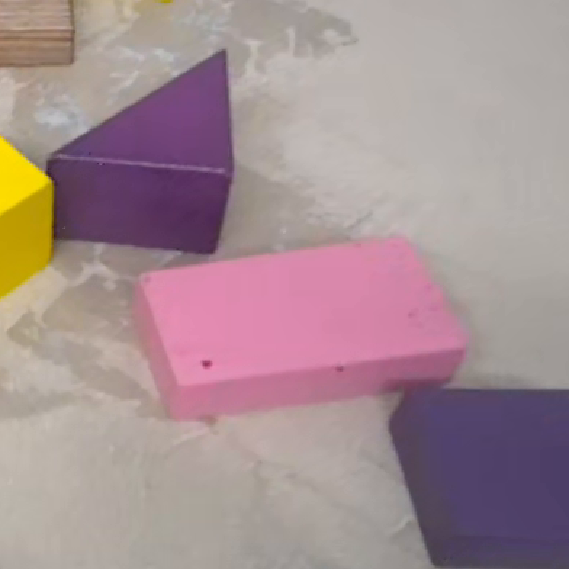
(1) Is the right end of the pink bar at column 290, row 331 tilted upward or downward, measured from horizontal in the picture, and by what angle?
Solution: 8 deg up
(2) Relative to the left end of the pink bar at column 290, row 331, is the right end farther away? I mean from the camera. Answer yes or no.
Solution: yes
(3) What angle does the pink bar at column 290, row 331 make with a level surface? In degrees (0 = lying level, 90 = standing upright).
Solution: 0 deg
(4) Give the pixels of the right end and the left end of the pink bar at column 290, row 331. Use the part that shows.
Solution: column 458, row 308 and column 140, row 351
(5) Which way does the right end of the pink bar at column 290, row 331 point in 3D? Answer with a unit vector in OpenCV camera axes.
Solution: (0.92, -0.16, 0.36)
